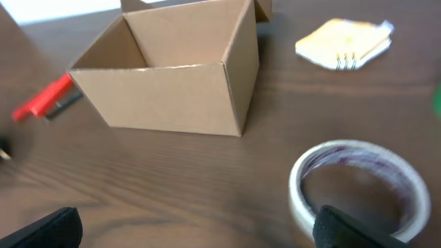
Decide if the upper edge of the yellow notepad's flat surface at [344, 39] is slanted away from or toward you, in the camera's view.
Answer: Away.
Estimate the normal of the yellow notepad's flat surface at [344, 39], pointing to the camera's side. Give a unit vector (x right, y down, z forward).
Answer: x=-0.21, y=-0.65, z=-0.73
